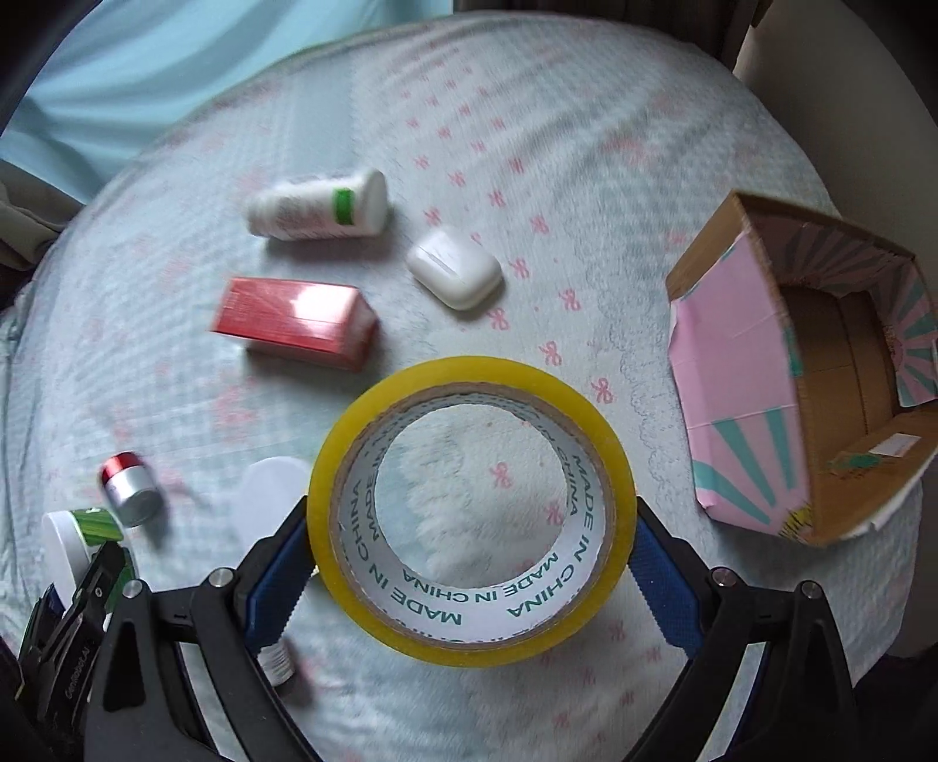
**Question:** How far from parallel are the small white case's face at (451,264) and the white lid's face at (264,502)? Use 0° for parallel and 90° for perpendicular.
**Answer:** 4°

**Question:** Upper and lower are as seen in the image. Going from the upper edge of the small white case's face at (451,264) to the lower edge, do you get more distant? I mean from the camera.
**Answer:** no

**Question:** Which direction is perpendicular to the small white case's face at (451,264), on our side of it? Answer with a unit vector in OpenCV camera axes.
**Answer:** [0.00, -0.17, -0.99]

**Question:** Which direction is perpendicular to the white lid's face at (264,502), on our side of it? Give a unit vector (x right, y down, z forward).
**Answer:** [-0.02, -0.22, -0.97]

